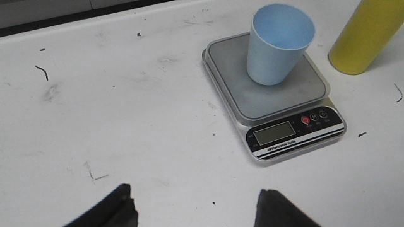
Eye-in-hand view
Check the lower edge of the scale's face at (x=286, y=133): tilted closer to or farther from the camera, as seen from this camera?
Closer.
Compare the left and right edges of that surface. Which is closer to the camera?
Left.
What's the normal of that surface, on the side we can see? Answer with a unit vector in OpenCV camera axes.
[0.12, -0.45, -0.89]
